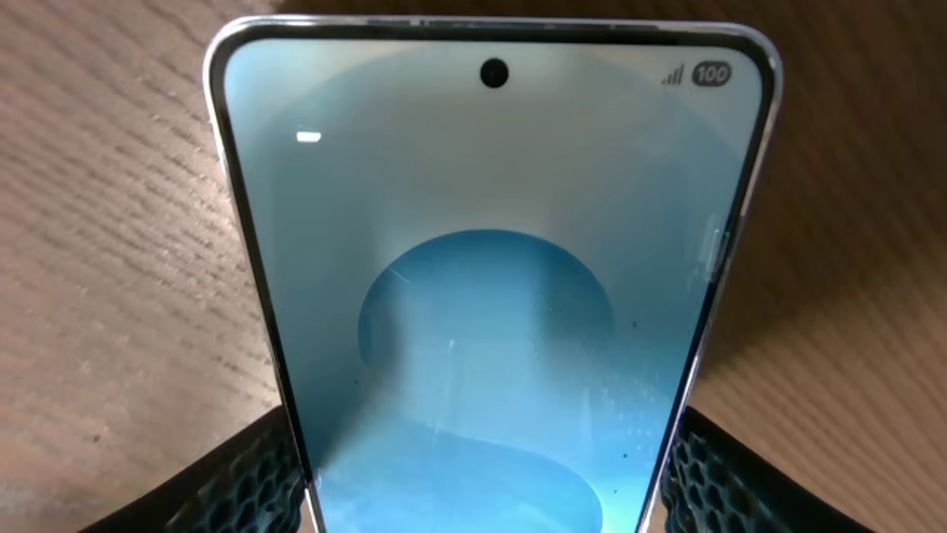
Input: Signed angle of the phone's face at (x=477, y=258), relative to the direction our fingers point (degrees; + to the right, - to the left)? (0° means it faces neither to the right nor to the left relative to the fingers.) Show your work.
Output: Normal (right, down, forward): [-0.02, 0.50, -0.87]
Fingers: [0.01, -0.44, 0.90]
Result: 0
